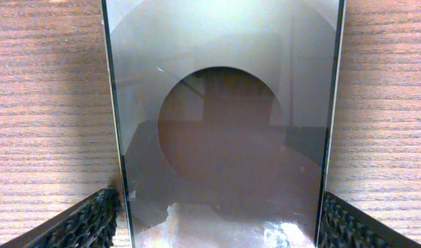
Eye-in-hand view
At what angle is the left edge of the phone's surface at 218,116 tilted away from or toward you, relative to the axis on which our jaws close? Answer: 1 degree toward
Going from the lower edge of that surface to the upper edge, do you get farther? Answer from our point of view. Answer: no
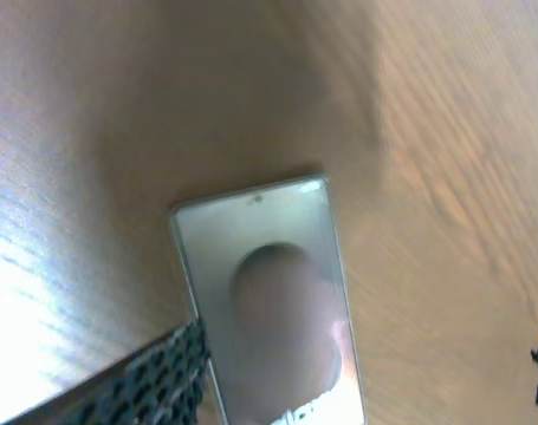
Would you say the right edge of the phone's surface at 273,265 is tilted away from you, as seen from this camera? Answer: yes
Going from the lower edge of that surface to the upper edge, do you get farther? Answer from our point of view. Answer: no
